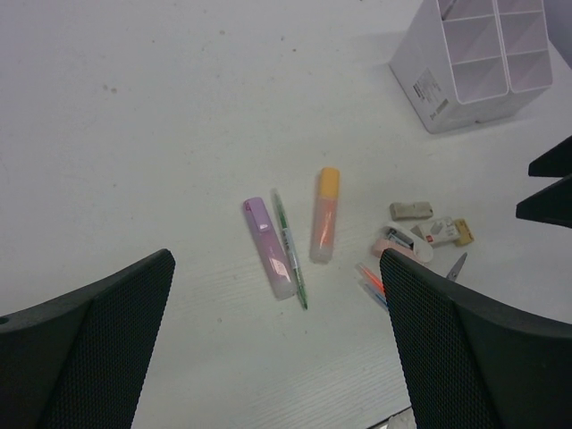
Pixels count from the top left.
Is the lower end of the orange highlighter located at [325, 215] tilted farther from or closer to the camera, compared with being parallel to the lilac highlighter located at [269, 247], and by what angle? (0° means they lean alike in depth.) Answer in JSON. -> {"direction": "closer", "degrees": 9}
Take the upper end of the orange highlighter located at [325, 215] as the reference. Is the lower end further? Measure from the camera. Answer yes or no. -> No
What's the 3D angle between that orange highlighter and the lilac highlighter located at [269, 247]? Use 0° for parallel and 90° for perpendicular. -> 30 degrees
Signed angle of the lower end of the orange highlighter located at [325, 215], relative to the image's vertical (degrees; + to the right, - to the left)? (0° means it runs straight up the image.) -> -7
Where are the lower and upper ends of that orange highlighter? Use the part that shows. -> [319, 262] and [331, 167]
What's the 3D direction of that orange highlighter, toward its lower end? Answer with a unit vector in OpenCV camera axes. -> (-0.16, 0.93, -0.34)
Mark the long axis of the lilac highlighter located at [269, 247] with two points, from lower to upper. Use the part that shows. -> [287, 297] and [251, 198]
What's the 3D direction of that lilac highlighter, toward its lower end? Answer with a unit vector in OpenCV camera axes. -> (0.35, 0.90, -0.25)
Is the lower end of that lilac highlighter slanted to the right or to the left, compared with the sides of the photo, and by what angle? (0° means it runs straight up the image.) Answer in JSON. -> {"direction": "right", "degrees": 20}
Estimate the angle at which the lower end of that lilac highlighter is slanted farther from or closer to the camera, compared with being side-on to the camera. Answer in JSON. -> {"direction": "closer", "degrees": 10}
